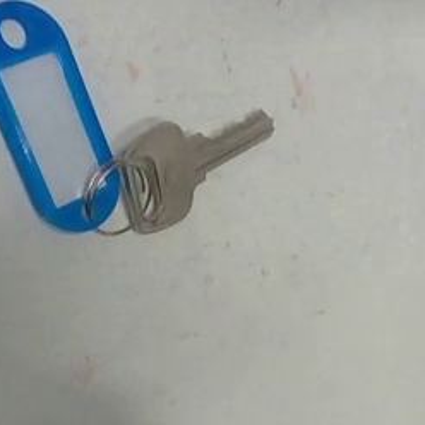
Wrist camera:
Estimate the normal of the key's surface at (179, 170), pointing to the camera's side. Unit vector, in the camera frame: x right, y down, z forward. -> [0.63, 0.00, -0.78]
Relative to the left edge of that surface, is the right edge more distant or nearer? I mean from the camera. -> more distant
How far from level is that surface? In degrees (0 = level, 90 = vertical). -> 2°
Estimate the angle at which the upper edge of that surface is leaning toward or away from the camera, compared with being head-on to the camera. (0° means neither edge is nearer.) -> away by 4°
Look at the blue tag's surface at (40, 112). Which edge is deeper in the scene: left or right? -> right
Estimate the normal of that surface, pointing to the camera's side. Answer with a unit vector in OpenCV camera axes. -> [0.62, -0.04, -0.79]
